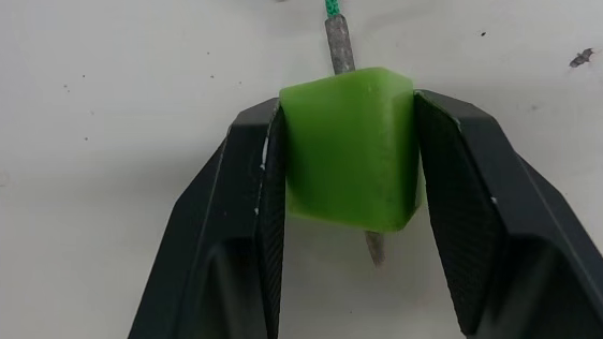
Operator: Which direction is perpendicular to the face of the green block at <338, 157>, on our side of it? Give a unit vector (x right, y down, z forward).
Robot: (-0.65, 0.14, -0.74)
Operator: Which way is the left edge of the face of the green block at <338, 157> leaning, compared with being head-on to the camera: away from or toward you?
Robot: away
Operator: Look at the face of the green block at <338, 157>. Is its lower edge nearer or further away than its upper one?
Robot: further away
